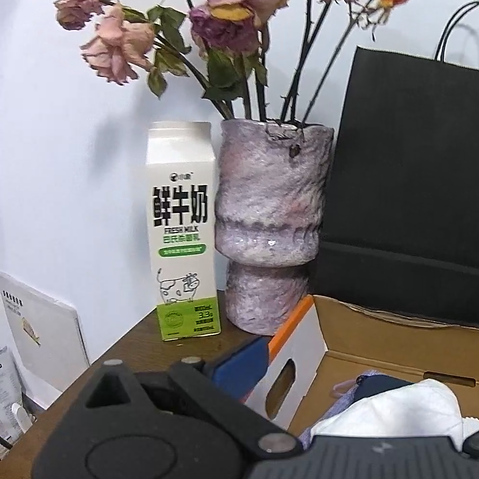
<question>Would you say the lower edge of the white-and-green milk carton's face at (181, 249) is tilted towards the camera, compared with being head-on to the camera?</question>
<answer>No.</answer>
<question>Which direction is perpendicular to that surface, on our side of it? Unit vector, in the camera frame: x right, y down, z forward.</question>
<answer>[0.22, 0.30, -0.93]</answer>
